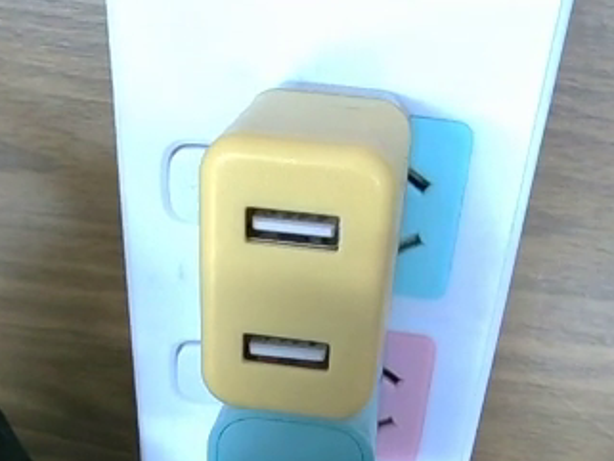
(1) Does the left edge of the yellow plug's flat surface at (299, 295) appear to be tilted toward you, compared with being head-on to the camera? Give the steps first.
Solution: Normal (right, down, forward): [-0.19, 0.28, -0.94]
Result: No
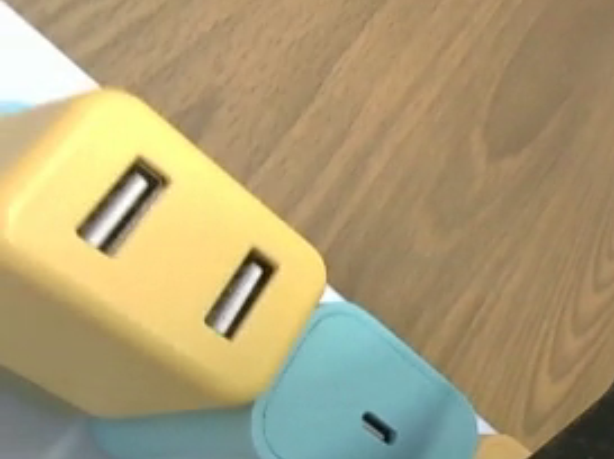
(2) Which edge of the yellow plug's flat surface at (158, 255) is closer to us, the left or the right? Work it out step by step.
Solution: Normal (right, down, forward): [0.59, -0.10, -0.80]
Result: The left edge
